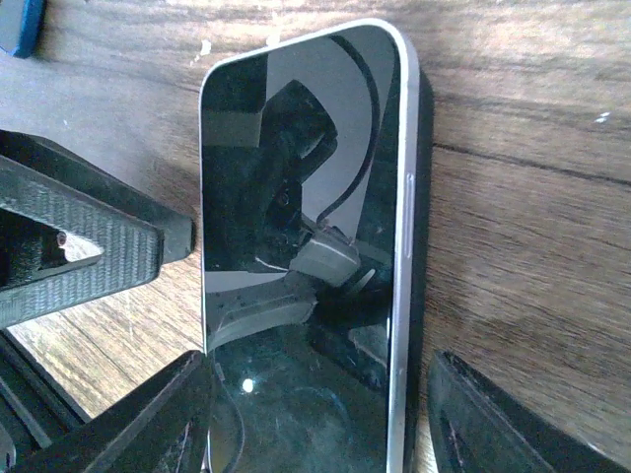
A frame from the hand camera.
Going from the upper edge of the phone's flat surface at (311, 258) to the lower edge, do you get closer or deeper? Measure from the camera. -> deeper
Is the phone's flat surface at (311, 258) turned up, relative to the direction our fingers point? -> yes
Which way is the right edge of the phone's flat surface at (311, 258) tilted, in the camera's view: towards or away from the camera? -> towards
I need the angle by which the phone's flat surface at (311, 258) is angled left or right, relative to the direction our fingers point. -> left by 37°
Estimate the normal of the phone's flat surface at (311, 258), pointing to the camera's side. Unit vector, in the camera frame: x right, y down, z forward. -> (-0.59, 0.07, -0.81)
